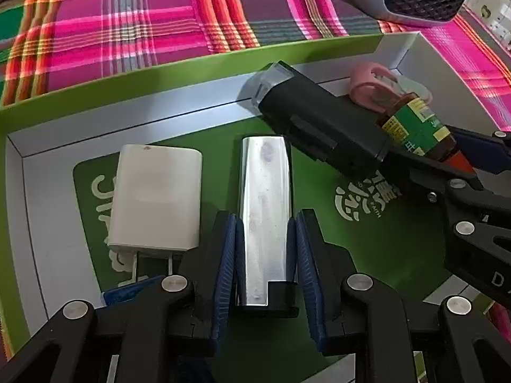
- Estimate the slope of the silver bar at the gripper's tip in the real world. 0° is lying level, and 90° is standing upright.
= 2 degrees
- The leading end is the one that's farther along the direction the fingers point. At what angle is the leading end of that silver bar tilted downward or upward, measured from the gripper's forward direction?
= upward by 38 degrees
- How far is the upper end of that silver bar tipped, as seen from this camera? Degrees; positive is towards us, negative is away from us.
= -24
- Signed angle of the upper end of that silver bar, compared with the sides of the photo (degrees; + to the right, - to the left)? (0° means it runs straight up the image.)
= 0
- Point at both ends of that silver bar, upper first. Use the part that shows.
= <265, 136> and <265, 307>
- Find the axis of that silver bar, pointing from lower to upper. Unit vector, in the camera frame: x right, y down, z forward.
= (0.01, -0.89, 0.46)
